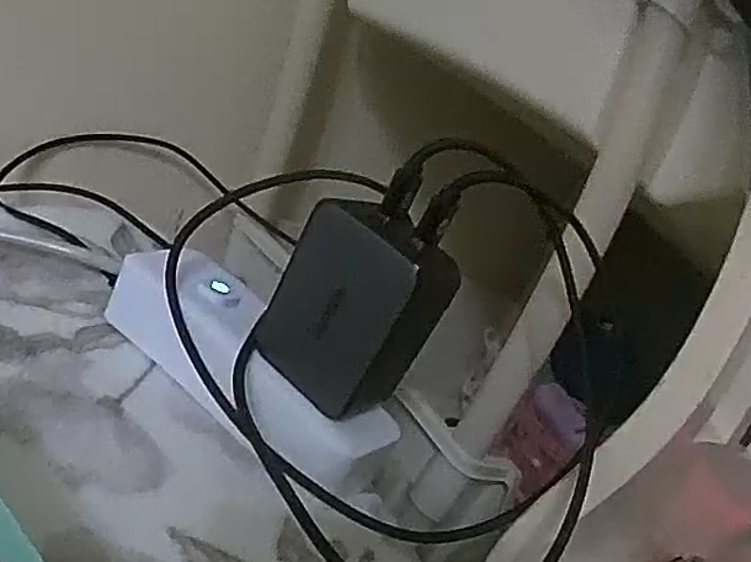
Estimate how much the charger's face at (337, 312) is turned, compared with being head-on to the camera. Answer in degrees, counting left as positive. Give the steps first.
Normal (right, down, forward): [-0.39, 0.11, -0.91]
Result: 26
